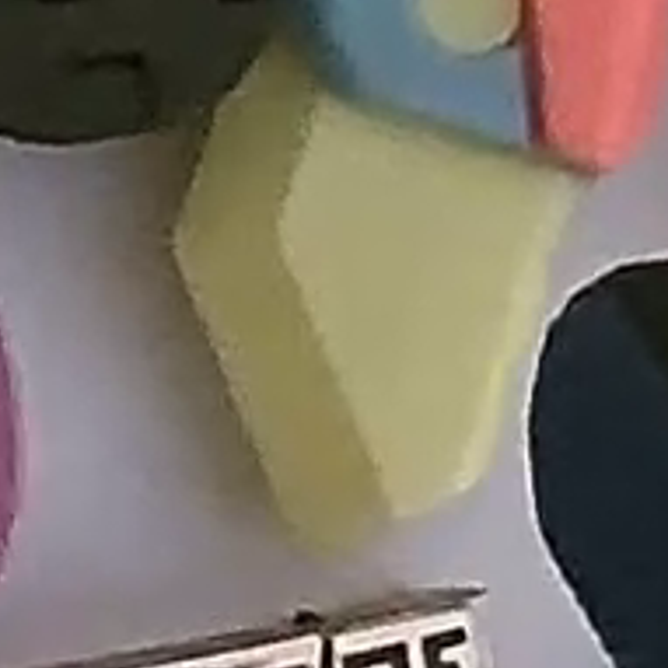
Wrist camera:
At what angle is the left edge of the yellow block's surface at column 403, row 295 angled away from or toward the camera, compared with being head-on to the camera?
21 deg toward
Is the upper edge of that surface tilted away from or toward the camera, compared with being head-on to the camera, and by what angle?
5 deg away
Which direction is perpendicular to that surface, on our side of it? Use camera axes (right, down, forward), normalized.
x=0.33, y=-0.06, z=-0.94
